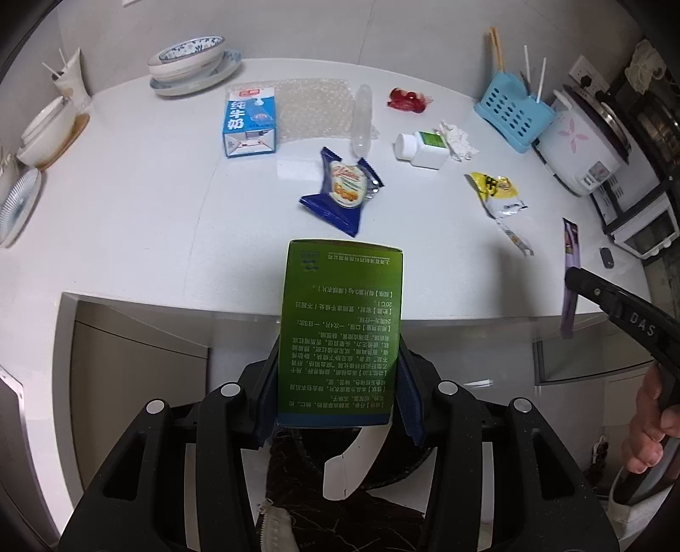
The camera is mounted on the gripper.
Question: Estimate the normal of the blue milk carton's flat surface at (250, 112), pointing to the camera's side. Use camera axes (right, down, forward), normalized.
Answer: x=0.19, y=-0.36, z=-0.91

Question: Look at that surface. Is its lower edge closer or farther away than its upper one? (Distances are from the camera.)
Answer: Closer.

